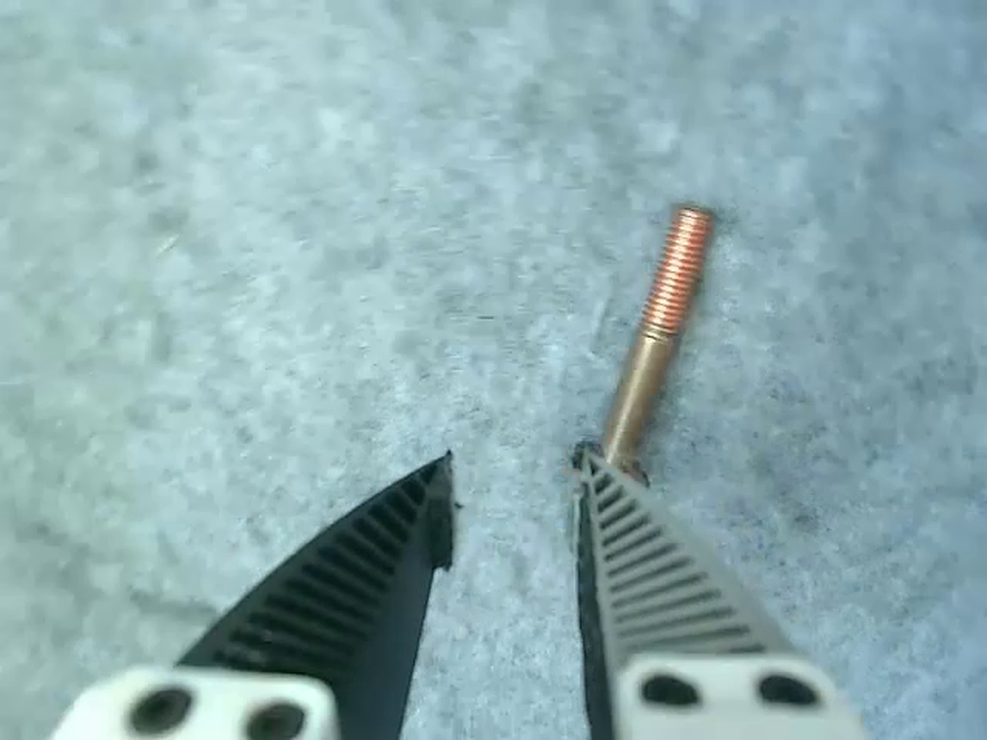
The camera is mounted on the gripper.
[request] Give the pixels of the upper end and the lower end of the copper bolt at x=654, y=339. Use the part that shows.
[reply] x=698, y=207 and x=613, y=466
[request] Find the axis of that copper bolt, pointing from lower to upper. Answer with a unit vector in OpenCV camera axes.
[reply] x=0.22, y=-0.91, z=-0.36
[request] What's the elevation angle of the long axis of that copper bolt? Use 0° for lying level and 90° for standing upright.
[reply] 4°
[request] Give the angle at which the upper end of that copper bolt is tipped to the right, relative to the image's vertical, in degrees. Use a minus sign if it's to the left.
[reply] 18
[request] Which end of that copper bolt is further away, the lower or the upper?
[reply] the lower end
